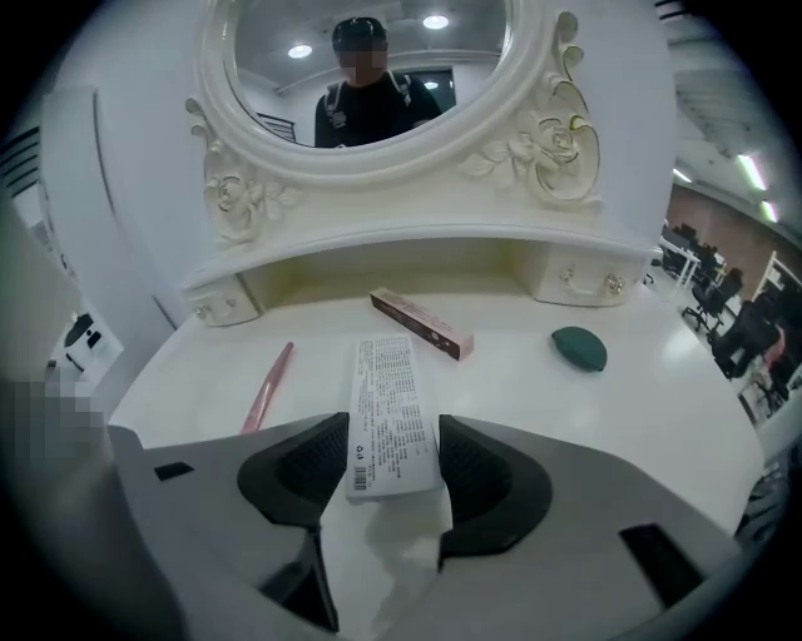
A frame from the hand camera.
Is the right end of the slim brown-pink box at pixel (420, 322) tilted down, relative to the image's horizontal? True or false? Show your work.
Ends: right (470, 353); left (371, 292)
Result: true

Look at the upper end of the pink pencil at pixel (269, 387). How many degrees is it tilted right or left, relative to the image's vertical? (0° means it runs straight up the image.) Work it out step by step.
Ends: upper (292, 342); lower (247, 436)
Result: right by 26°

